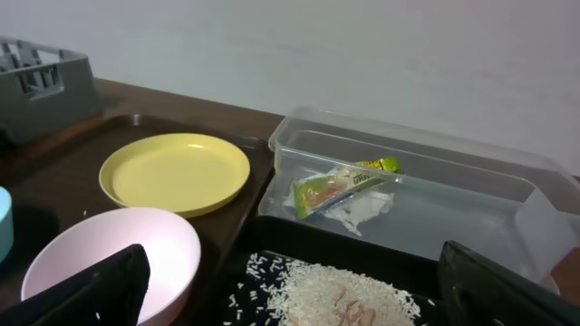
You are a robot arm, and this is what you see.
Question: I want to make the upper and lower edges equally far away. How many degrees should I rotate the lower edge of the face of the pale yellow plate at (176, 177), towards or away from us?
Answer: Turn it 56 degrees away from us.

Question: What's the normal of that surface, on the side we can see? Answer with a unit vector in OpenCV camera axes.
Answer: (0.10, -0.85, -0.52)

